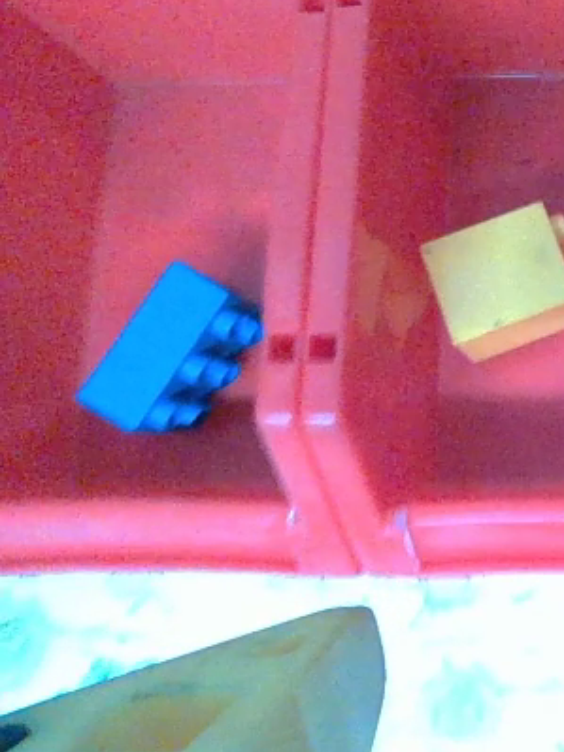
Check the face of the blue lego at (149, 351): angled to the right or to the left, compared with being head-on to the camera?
left
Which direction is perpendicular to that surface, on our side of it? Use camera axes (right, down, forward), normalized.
x=-0.40, y=-0.12, z=-0.91
